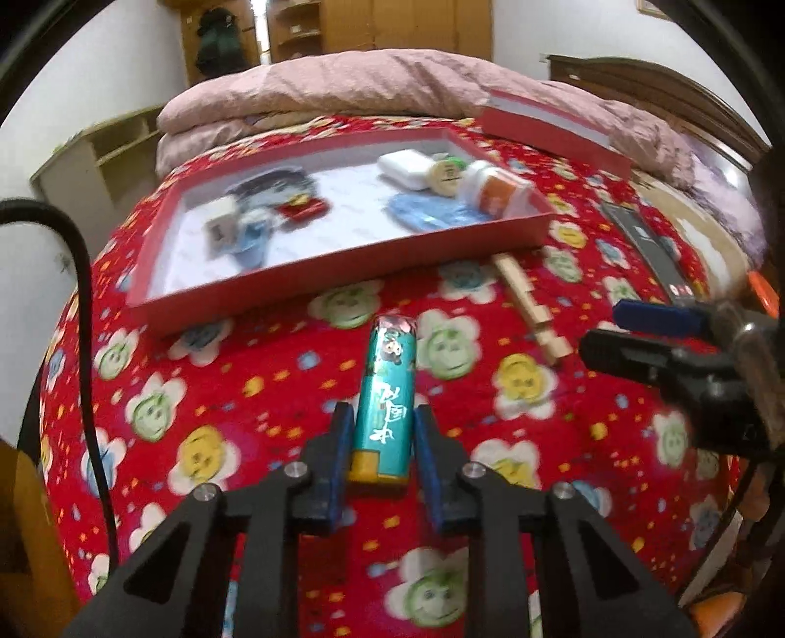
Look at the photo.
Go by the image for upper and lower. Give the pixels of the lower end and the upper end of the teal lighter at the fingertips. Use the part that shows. (x=378, y=485) and (x=396, y=315)
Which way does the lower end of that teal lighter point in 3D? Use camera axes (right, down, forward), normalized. [-0.08, 0.79, -0.61]
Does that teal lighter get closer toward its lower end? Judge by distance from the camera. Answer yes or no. yes
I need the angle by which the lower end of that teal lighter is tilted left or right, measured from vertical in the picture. left by 6 degrees
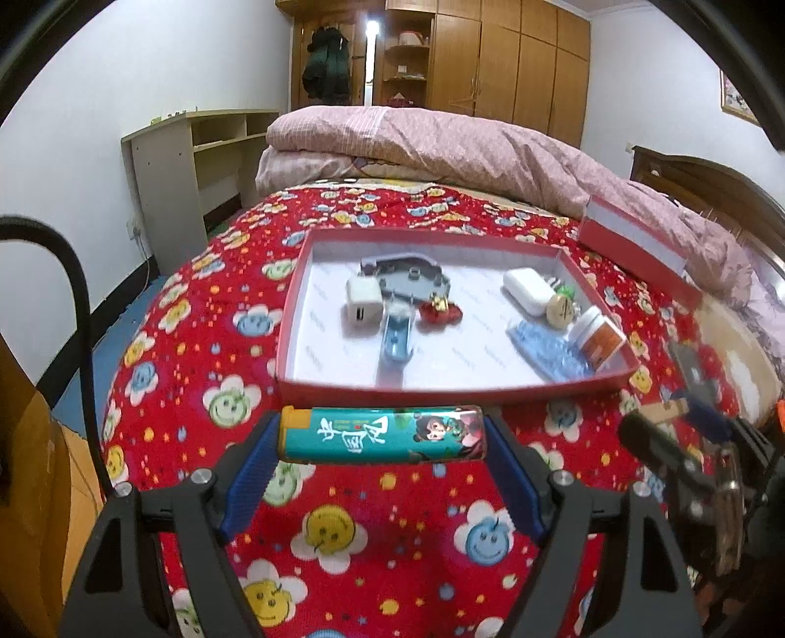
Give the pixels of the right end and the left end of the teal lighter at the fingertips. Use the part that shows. (x=484, y=432) and (x=278, y=434)
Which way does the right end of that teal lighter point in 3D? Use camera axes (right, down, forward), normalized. [1.00, 0.00, 0.06]
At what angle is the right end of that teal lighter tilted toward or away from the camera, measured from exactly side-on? away by 1 degree
